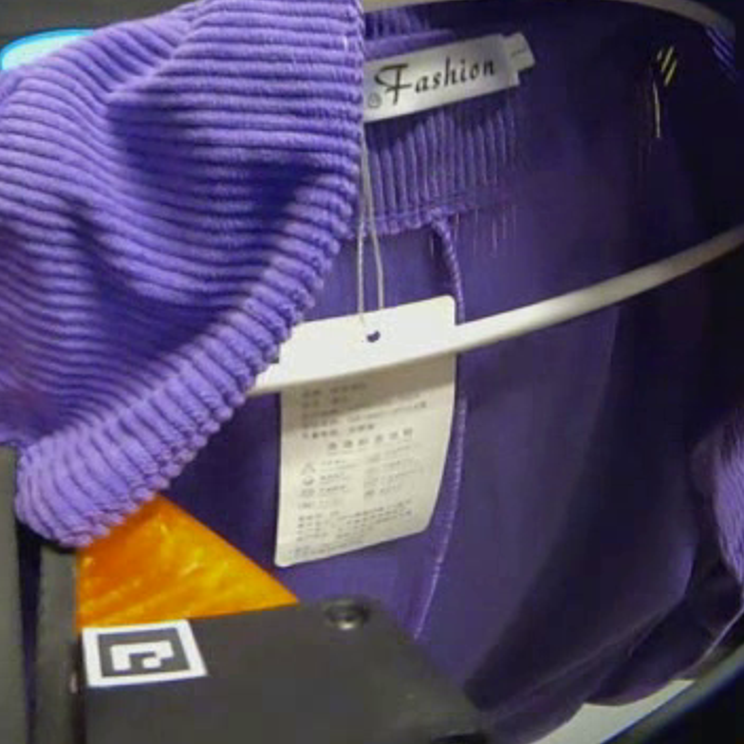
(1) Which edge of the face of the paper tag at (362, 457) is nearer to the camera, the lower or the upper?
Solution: the upper edge
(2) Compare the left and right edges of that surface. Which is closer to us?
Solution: the left edge
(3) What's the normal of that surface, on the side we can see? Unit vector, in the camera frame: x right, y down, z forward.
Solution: x=0.45, y=0.32, z=-0.83
